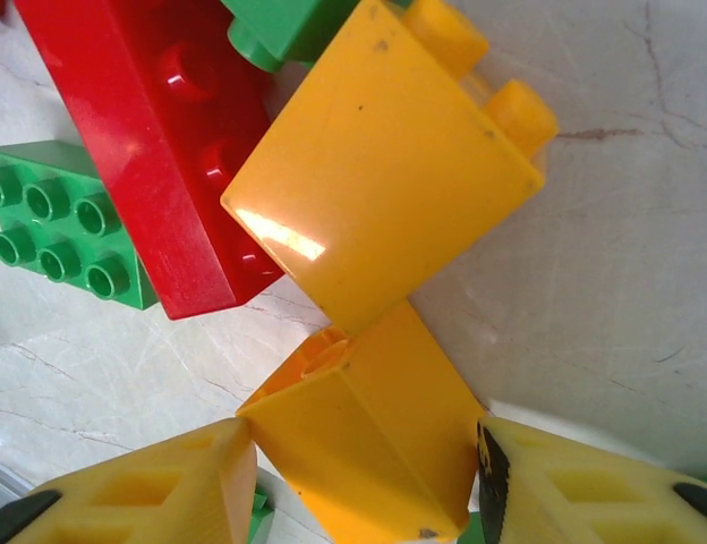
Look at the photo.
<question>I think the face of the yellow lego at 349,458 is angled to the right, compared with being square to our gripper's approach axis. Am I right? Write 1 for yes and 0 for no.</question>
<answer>0</answer>
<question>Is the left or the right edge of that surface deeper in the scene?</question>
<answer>Left.</answer>
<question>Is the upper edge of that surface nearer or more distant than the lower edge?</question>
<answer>Nearer.</answer>
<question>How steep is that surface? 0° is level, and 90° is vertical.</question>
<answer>1°.</answer>
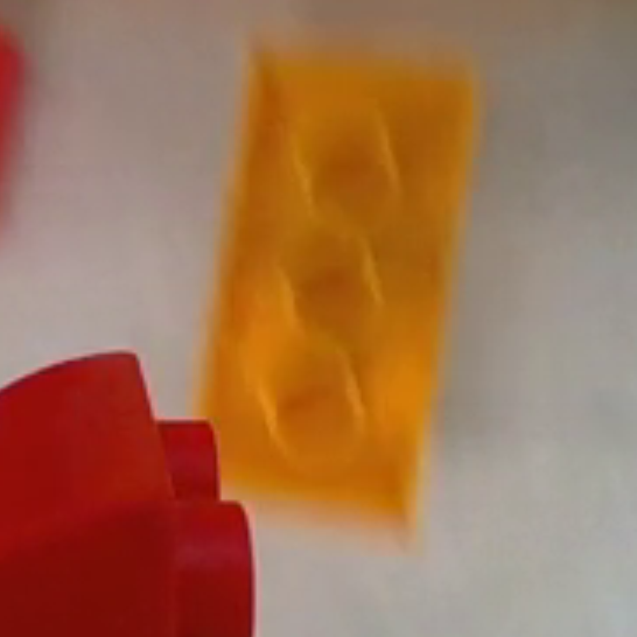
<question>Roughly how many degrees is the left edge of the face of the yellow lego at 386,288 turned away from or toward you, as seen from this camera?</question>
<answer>Away by 1°.</answer>
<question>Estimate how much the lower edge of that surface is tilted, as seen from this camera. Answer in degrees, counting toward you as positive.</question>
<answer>5</answer>
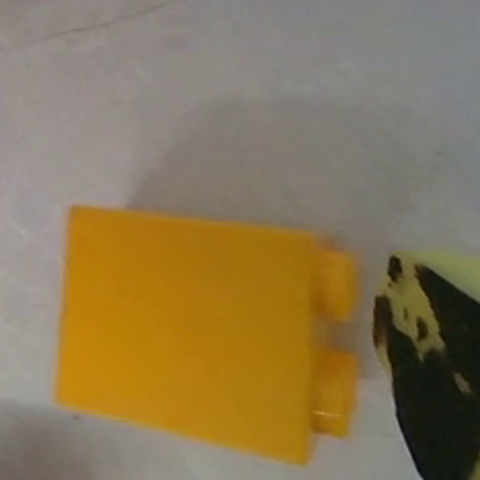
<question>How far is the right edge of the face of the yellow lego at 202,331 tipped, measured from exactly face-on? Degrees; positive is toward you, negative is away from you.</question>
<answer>12</answer>
